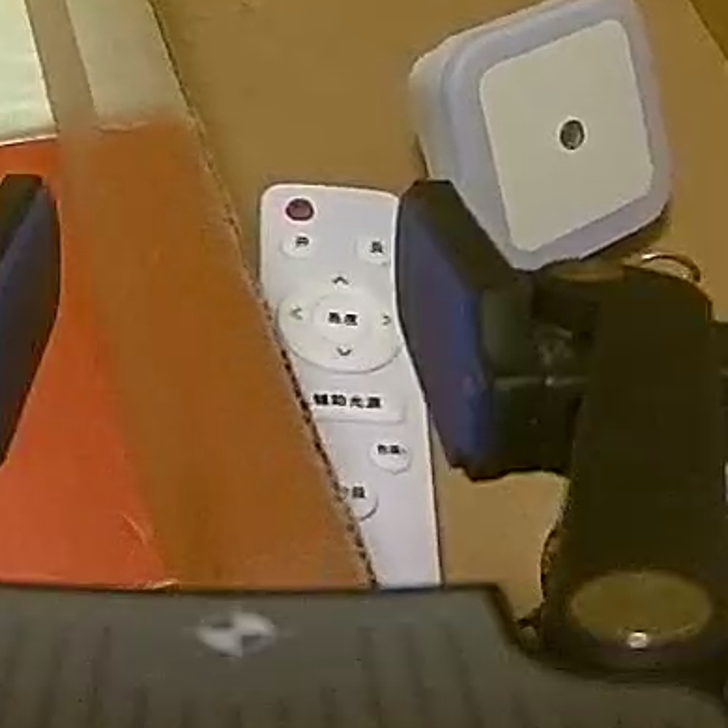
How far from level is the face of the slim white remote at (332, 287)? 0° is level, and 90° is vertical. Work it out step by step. Normal (right, down, forward): [0.26, -0.50, -0.83]
Up: [0.22, -0.47, -0.85]
Result: 3°
